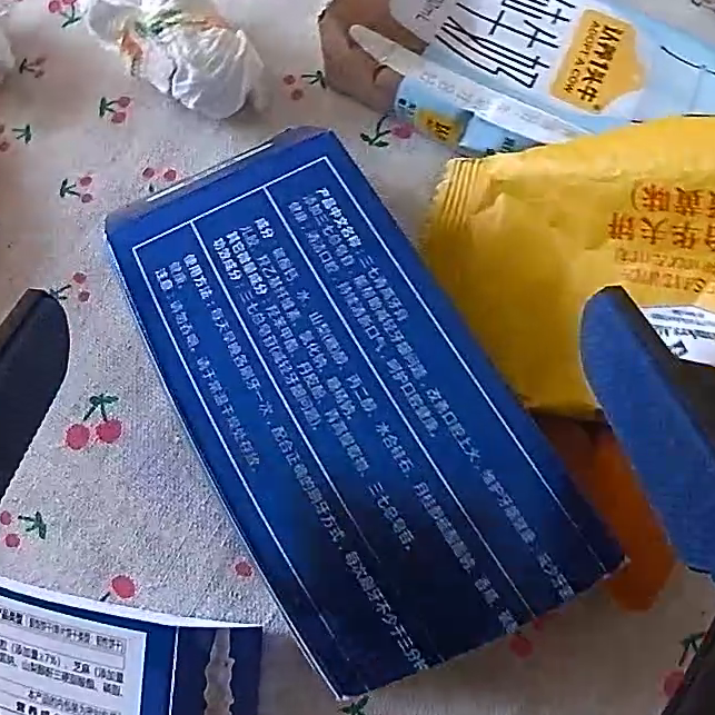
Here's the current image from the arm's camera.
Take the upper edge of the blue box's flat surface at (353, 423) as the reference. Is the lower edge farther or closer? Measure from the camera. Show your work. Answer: Normal (right, down, forward): x=-0.04, y=-0.27, z=-0.96
Result: Closer
